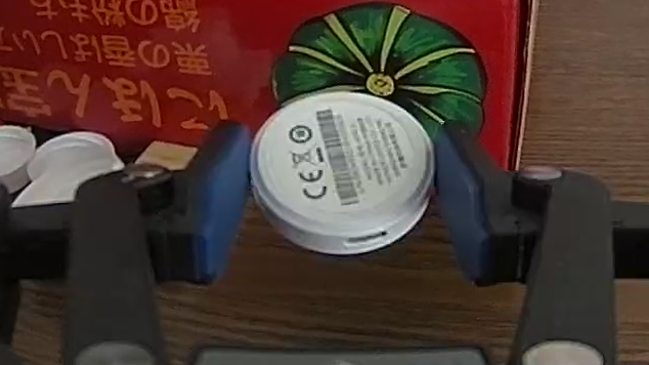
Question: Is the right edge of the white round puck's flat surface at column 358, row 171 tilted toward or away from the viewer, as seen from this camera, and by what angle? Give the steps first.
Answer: Normal (right, down, forward): x=-0.07, y=-0.64, z=-0.77
Result: 3 deg toward.

